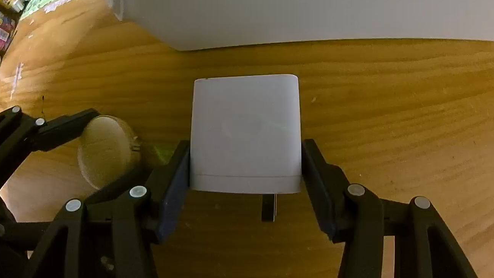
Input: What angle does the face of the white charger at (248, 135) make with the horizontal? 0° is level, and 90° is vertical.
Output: 1°
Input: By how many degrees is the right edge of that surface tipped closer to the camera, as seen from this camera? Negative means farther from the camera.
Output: 9
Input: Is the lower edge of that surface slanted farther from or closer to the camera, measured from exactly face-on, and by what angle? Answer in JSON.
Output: {"direction": "closer", "degrees": 6}
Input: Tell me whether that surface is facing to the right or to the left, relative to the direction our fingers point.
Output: left
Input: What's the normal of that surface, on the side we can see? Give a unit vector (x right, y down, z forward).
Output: [-0.17, -0.09, -0.98]
